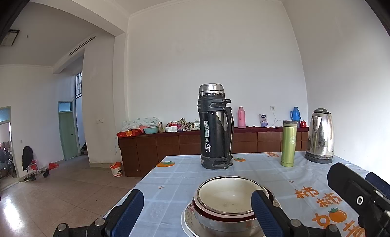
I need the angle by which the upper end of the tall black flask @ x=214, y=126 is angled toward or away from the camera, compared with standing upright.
0 degrees
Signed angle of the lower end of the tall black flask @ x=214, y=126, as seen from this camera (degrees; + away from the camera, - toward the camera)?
4
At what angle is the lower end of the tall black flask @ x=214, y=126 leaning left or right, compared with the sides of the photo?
3 degrees right
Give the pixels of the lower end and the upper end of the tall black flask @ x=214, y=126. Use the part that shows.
x=216, y=169 and x=211, y=83
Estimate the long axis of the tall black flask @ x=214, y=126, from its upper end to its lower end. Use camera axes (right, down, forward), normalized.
x=0.07, y=1.00, z=0.01
